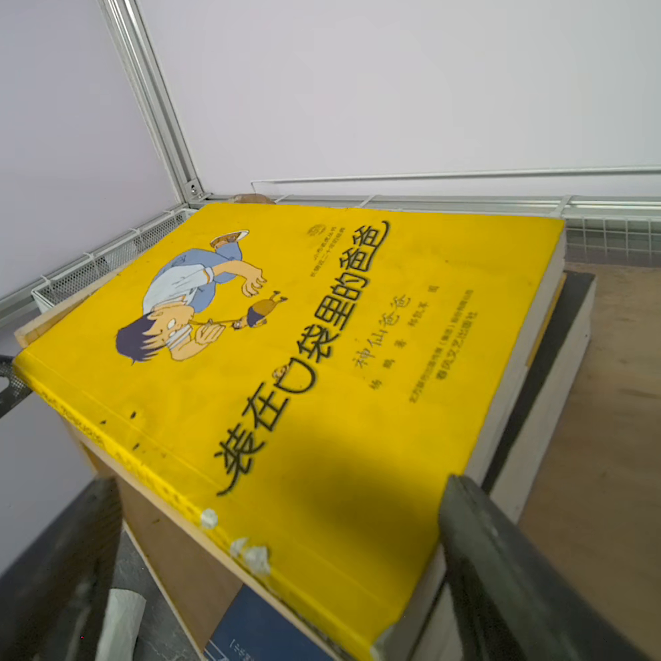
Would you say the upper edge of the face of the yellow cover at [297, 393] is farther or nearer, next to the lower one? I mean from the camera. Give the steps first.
Normal (right, down, forward): x=-0.26, y=-0.71, z=-0.66
Result: Farther
